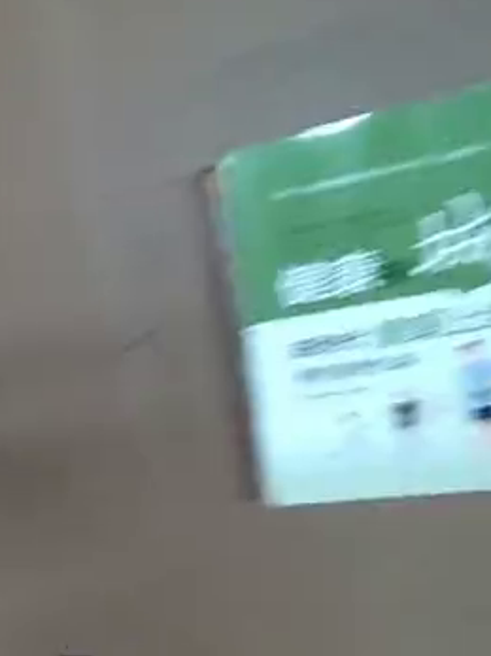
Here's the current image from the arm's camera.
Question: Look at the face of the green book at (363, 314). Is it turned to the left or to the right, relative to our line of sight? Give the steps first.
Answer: Normal (right, down, forward): [0.09, 0.12, -0.99]
Result: To the right.

